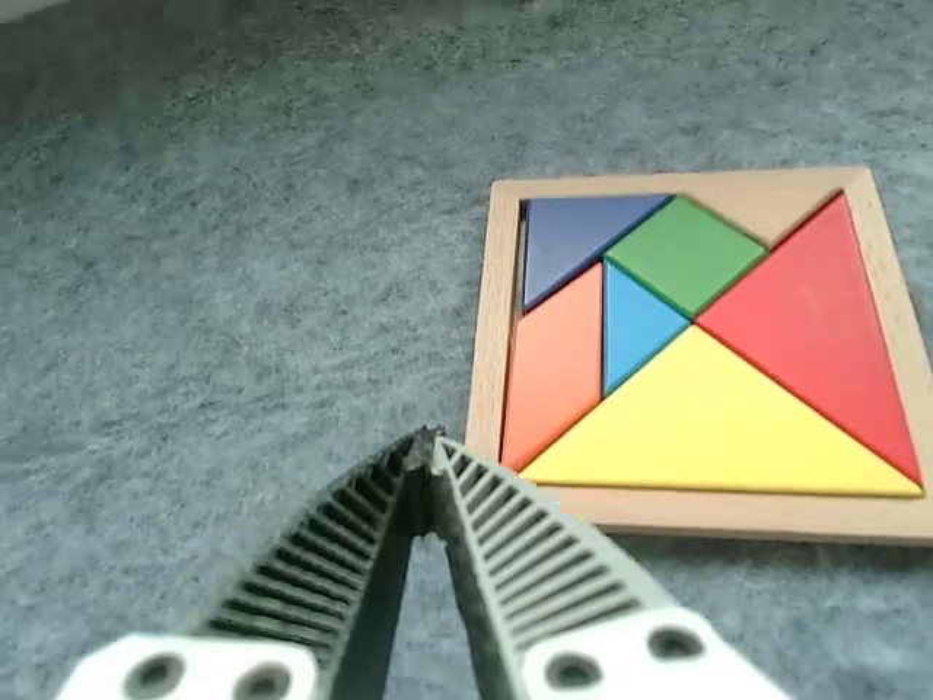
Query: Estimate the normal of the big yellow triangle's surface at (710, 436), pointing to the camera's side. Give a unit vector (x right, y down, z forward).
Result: x=-0.17, y=-0.53, z=-0.83
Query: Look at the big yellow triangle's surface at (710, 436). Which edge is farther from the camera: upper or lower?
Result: upper
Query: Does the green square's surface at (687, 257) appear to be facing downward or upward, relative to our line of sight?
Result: up
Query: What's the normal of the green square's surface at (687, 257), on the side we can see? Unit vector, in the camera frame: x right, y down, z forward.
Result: x=-0.17, y=-0.56, z=-0.81
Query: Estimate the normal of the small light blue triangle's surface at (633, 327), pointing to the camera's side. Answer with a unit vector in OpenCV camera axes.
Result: x=-0.18, y=-0.53, z=-0.83
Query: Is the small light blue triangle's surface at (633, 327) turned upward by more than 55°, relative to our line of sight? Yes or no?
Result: no
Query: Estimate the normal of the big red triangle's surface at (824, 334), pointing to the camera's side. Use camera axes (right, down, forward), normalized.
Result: x=-0.14, y=-0.53, z=-0.84
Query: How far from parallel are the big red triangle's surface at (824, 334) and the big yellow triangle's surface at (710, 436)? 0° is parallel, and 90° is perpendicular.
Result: 2°
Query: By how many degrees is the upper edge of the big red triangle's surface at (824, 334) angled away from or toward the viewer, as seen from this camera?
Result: 35° away
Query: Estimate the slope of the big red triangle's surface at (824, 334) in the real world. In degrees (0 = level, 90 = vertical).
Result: 1°
